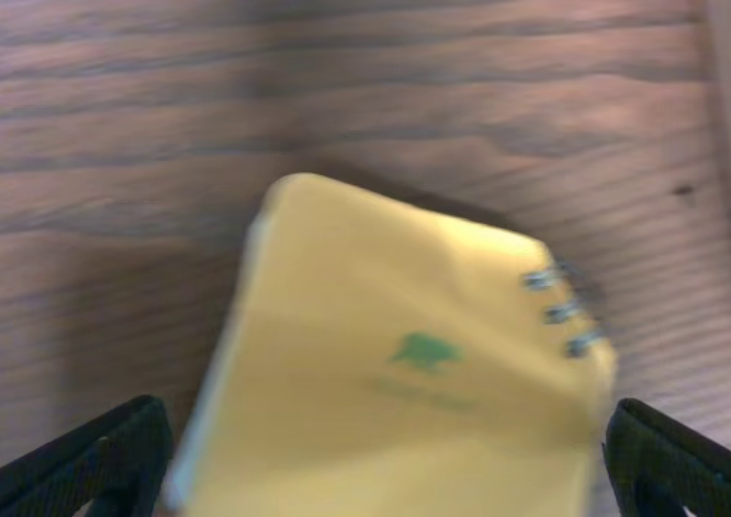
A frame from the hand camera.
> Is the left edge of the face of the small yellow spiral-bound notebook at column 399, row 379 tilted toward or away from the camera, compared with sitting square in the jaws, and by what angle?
3° toward
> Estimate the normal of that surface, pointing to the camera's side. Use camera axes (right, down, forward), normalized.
x=0.01, y=-0.14, z=-0.99
